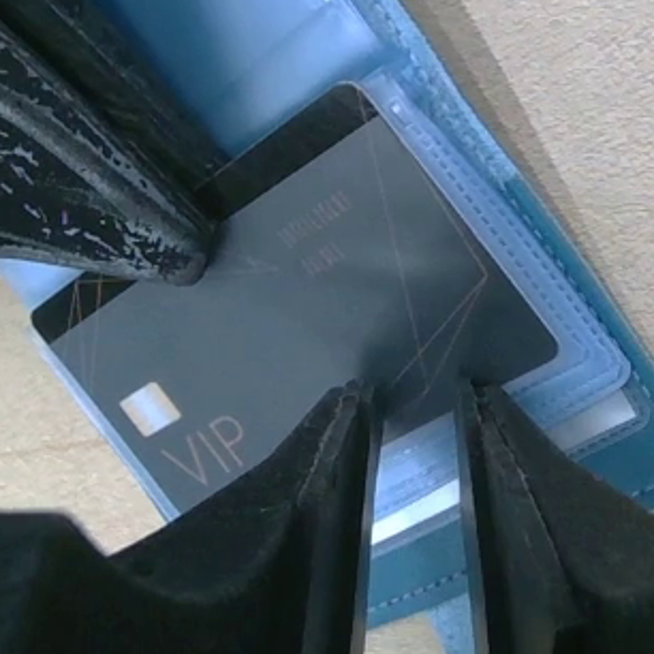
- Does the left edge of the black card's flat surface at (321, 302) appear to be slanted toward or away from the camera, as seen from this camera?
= Away.
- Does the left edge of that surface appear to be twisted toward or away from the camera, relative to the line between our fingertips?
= Away.
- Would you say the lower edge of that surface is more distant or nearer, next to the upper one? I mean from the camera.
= More distant.
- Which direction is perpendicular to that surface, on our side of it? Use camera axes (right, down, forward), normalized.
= (-0.35, 0.40, -0.85)
